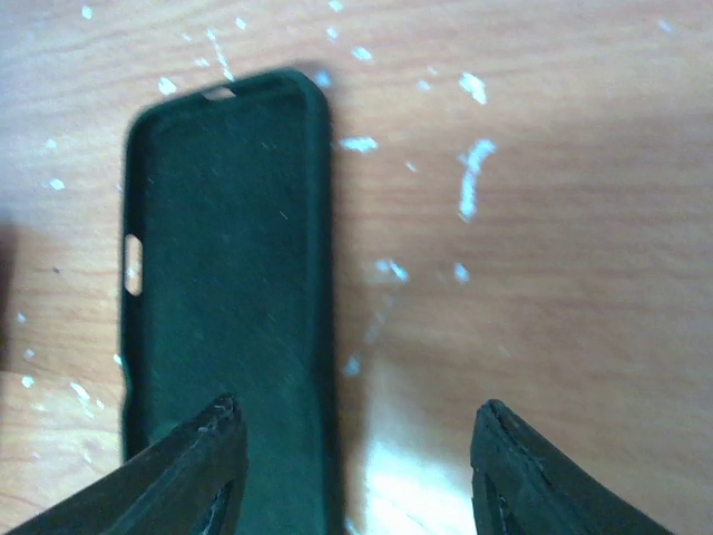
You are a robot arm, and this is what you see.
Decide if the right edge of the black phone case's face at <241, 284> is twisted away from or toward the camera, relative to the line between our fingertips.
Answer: toward
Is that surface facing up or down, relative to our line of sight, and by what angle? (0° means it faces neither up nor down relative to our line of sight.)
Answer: 0 degrees
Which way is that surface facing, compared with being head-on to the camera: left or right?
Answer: left
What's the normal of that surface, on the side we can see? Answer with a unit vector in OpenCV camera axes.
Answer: x=-0.42, y=-0.03, z=-0.91
